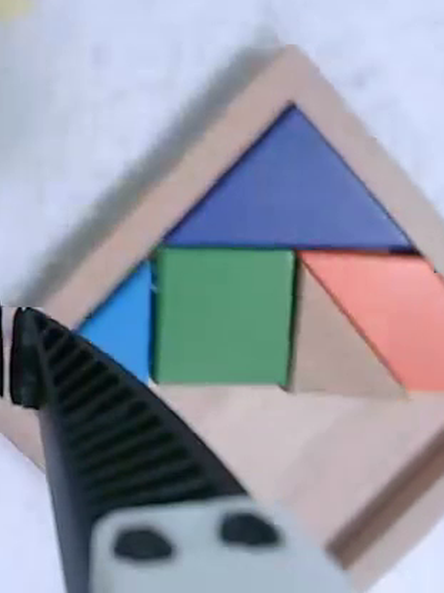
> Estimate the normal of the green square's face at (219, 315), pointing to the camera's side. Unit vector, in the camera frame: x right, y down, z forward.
(0.41, 0.18, -0.89)
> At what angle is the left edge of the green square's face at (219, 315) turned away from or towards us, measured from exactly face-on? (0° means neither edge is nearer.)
25 degrees towards.
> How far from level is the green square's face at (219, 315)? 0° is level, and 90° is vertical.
4 degrees.
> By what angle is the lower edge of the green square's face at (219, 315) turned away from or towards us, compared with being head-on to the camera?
13 degrees away.
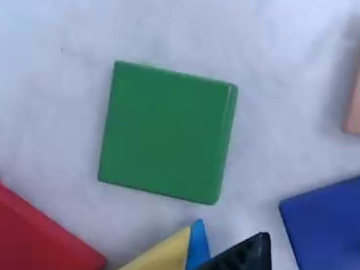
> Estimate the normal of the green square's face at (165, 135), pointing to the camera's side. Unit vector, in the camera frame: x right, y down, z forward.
(-0.29, 0.02, -0.96)
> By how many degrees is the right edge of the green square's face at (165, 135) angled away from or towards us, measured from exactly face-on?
18 degrees towards.
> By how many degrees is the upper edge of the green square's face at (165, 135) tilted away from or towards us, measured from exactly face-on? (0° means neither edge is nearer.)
2 degrees towards.
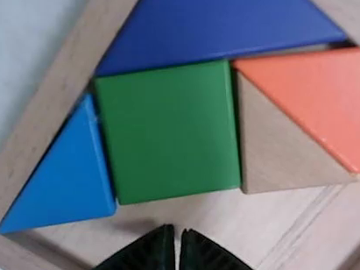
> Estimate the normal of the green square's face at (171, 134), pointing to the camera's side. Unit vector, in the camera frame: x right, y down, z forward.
(0.01, 0.15, -0.99)
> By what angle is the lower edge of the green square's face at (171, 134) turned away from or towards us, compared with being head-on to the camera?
9 degrees away.
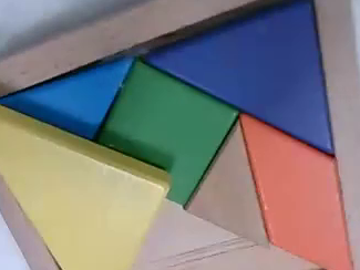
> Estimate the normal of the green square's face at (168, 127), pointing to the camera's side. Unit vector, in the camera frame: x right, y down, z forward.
(0.00, 0.28, -0.96)
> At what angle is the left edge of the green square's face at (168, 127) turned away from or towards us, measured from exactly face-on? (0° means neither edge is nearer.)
1 degree away.
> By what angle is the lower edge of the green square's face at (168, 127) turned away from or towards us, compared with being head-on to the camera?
15 degrees away.
